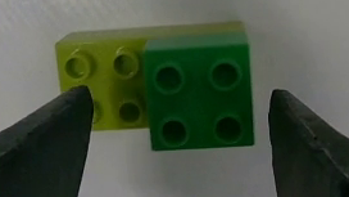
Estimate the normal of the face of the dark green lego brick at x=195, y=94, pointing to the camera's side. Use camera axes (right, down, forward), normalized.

x=-0.06, y=0.26, z=-0.96

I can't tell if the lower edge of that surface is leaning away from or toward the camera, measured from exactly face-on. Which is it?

away

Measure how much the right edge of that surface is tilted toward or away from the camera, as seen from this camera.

toward by 1 degree

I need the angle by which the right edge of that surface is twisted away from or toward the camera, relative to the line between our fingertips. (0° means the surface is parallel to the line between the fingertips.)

0 degrees

